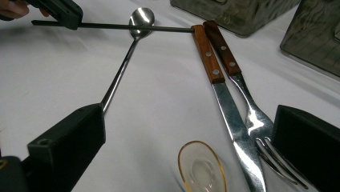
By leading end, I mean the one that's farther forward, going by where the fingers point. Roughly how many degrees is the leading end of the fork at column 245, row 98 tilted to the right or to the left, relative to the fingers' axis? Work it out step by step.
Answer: Ends: upper column 209, row 19; lower column 288, row 191
Axis, lower to upper (right, down, forward): [-0.12, -0.81, 0.58]
Fingers: [-0.01, -0.31, 0.95]
Result: Left by 9°.
